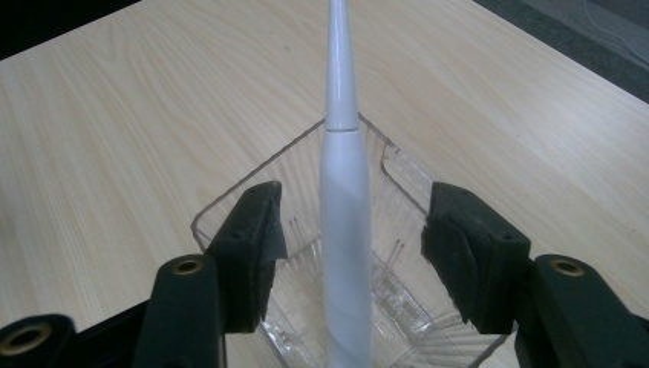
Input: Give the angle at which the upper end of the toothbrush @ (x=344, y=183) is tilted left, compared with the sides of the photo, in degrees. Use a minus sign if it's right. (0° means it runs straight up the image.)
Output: 2
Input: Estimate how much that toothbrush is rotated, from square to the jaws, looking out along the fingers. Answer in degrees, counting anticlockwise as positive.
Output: 3
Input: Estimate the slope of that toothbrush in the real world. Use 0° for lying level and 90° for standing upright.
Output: 39 degrees
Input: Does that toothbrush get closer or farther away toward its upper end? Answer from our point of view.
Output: closer
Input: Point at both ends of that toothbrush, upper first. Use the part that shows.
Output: (x=337, y=0) and (x=351, y=367)
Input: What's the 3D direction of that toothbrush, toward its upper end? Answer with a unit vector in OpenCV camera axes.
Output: x=-0.05, y=-0.98, z=-0.19
